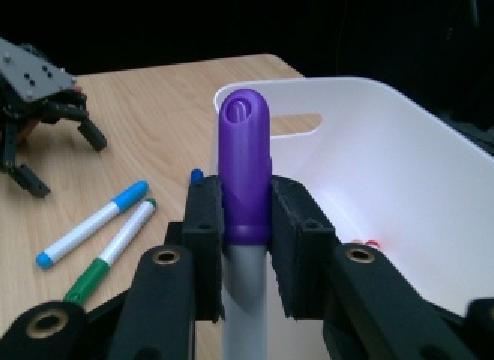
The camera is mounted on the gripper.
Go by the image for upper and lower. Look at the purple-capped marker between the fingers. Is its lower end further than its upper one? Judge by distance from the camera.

No

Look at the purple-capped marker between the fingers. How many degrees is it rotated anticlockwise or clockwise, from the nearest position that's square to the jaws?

1 degree anticlockwise

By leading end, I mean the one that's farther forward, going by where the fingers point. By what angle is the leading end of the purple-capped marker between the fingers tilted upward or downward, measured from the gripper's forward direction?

64 degrees up

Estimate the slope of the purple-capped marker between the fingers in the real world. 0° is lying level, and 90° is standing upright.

38 degrees

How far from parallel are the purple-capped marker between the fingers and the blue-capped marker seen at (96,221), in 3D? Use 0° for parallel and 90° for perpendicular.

54 degrees

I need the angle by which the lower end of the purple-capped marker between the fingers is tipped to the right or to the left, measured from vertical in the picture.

2 degrees right

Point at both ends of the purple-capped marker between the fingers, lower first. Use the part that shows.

(247,243) and (242,89)

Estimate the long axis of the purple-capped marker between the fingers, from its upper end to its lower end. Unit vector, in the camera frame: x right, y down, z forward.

[0.03, 0.99, -0.14]

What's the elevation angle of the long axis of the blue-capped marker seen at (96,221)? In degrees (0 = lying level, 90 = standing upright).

1 degree

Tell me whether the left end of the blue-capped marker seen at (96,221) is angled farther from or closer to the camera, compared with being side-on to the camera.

Closer

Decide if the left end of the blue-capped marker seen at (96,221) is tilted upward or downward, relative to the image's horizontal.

Down

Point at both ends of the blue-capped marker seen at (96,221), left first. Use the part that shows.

(37,264) and (147,183)

